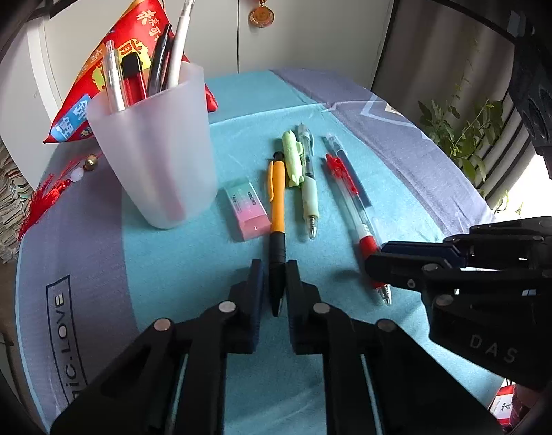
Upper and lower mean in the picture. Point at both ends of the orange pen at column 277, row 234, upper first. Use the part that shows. column 276, row 151 and column 277, row 316
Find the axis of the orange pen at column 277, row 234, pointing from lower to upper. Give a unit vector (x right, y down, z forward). [0.00, -0.84, 0.55]
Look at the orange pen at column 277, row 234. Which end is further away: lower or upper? The upper end
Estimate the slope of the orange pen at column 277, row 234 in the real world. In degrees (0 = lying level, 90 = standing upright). 0°
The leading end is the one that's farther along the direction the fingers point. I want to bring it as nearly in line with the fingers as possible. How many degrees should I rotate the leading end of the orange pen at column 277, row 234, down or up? Turn it 41° down
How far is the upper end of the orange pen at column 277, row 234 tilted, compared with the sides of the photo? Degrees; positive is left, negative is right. 0
